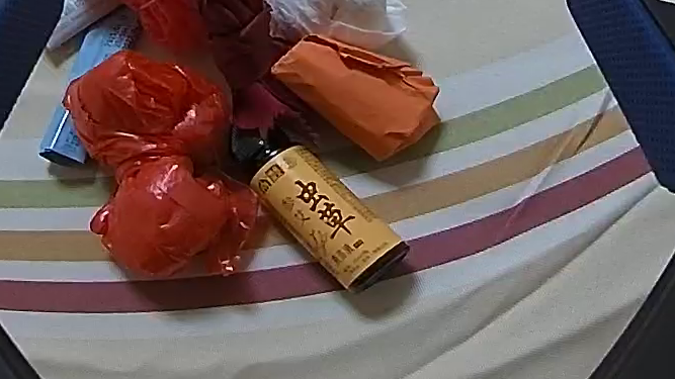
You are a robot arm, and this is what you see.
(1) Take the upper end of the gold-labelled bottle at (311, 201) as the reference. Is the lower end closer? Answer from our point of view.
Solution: Yes
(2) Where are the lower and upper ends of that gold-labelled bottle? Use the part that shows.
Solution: (387, 274) and (240, 124)
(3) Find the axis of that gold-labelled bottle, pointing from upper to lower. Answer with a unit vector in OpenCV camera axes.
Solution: (0.66, 0.71, -0.26)
